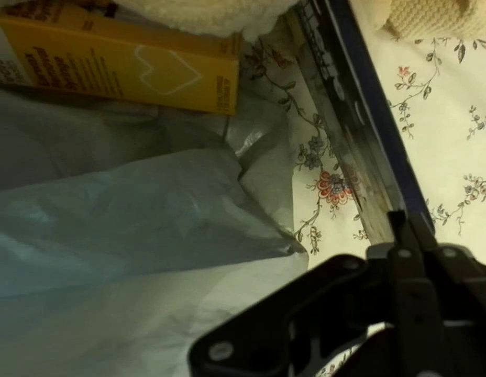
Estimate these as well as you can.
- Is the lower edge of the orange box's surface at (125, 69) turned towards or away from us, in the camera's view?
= Away.
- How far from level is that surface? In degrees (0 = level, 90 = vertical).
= 59 degrees.
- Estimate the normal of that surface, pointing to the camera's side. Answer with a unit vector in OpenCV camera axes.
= [-0.03, 0.89, -0.45]
